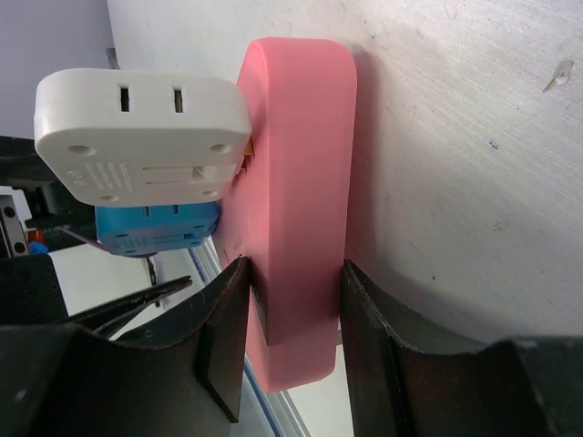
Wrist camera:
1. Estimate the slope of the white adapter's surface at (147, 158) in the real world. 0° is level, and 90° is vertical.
80°
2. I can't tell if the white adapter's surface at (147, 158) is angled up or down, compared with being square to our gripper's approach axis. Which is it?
down
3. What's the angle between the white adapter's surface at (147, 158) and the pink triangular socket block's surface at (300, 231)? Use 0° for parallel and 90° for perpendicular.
53°
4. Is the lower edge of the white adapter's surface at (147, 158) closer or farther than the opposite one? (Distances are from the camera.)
farther
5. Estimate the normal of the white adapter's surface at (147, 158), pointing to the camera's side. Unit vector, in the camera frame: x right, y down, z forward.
x=0.20, y=0.95, z=-0.25
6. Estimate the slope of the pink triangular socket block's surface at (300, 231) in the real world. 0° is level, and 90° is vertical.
77°
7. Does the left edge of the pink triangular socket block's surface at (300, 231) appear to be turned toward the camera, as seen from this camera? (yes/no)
yes
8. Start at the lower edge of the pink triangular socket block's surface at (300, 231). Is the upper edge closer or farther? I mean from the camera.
closer
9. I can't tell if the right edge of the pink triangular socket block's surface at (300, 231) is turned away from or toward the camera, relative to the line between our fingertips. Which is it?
away from the camera
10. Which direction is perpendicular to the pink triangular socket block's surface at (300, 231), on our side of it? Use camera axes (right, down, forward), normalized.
x=0.31, y=0.34, z=-0.89
